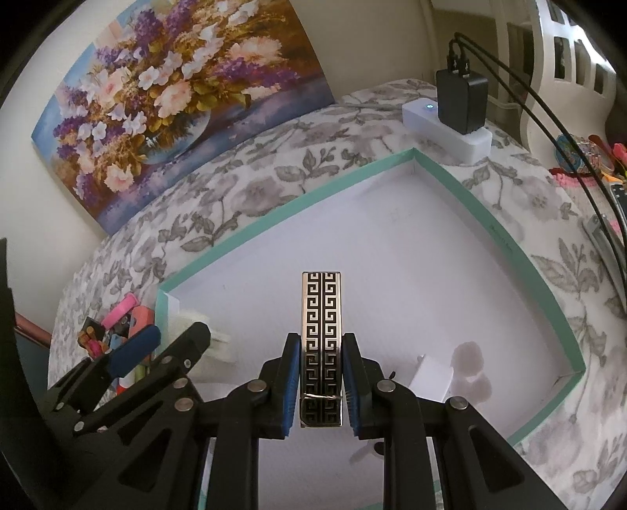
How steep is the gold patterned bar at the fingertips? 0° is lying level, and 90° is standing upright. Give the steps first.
Ends: lower (320, 427); upper (322, 272)
Axis, upper to lower (right, down, forward): x=-0.02, y=0.89, z=-0.46
Up: x=-0.32, y=-0.51, z=-0.80
Result: 5°

